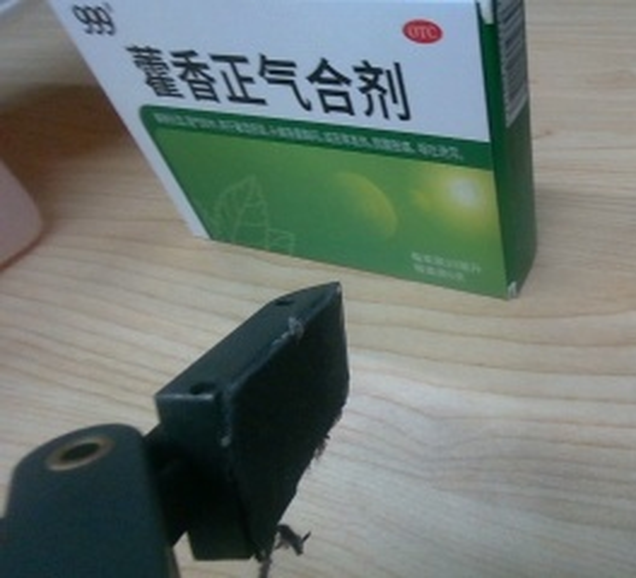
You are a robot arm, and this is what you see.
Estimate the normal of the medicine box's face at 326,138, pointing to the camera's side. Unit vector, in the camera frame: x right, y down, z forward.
(-0.54, 0.66, -0.52)
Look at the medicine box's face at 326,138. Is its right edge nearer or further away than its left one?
Nearer
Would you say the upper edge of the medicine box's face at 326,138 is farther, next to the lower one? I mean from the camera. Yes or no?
No
